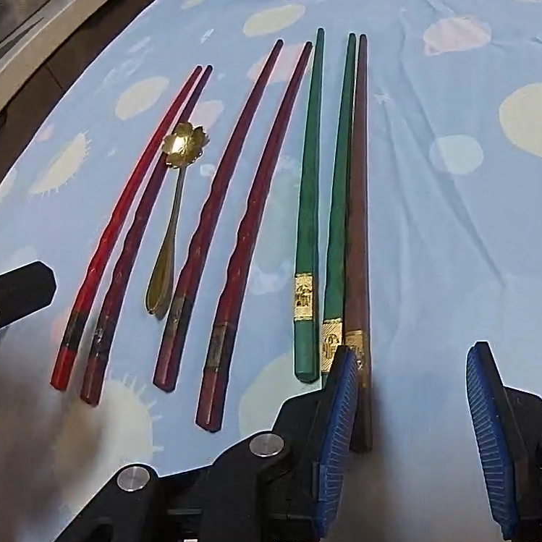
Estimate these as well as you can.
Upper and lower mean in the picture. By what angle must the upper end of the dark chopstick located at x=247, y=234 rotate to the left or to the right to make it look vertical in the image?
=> Turn it to the left by 15°
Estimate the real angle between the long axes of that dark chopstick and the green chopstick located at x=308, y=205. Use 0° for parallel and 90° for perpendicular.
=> 8°
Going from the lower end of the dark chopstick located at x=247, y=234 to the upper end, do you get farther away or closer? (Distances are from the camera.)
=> Farther away
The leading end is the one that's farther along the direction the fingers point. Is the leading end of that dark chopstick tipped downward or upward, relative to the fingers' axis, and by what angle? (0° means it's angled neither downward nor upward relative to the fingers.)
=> Upward by 40°
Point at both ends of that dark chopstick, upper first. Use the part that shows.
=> x=310, y=42 and x=205, y=430
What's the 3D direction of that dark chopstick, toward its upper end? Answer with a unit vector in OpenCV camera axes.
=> [0.18, -0.85, 0.50]
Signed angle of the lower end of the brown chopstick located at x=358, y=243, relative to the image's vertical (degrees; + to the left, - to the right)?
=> 0
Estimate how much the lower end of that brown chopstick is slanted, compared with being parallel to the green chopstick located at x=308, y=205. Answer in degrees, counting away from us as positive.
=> 0
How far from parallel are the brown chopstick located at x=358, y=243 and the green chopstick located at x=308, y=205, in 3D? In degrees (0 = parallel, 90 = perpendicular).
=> 2°
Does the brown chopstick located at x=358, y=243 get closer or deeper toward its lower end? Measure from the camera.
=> Closer
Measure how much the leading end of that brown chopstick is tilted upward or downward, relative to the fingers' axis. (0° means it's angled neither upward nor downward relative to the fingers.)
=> Upward by 39°
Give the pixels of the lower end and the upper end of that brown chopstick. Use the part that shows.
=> x=362, y=452 and x=361, y=35
